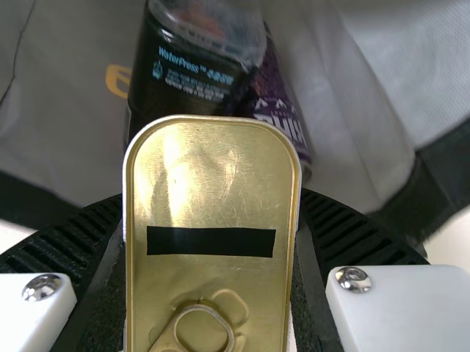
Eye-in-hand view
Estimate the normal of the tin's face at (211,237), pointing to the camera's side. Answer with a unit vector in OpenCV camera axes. (0.04, 0.06, -1.00)
